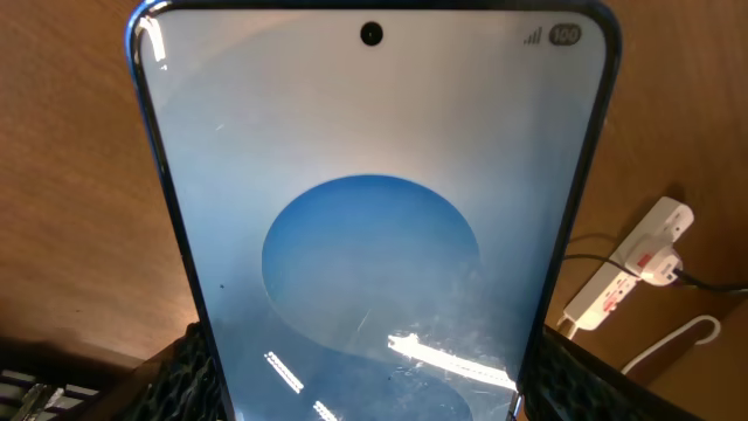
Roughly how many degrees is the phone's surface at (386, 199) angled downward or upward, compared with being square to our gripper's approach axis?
up by 3°

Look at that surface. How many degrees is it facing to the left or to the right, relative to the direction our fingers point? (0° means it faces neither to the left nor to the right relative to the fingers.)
left by 1°

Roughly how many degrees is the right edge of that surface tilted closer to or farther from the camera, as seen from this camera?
0°

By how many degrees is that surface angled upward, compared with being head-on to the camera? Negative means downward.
-21

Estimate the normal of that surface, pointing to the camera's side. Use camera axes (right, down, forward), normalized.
x=-0.03, y=0.39, z=-0.92

